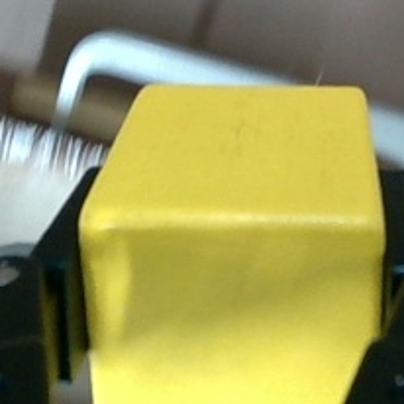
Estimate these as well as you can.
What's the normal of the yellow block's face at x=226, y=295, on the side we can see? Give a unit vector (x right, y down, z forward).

[-0.14, 0.58, -0.80]

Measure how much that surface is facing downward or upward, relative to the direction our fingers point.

10 degrees downward

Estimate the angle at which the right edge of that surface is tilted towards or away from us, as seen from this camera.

8 degrees towards us

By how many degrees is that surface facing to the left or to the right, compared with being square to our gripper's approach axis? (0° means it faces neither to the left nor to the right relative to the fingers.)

2 degrees to the left

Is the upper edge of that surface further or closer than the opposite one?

closer

